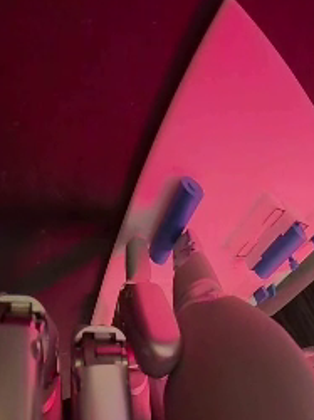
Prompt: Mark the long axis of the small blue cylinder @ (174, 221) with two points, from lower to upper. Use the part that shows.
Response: (153, 260) and (195, 182)

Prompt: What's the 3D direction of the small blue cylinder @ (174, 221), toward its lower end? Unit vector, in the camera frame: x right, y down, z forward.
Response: x=-0.40, y=0.71, z=0.58

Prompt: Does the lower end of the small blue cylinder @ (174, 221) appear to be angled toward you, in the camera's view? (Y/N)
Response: N

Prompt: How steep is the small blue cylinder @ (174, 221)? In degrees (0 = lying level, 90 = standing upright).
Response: 2 degrees.

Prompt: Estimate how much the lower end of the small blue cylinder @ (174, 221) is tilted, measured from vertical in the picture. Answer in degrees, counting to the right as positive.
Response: -28

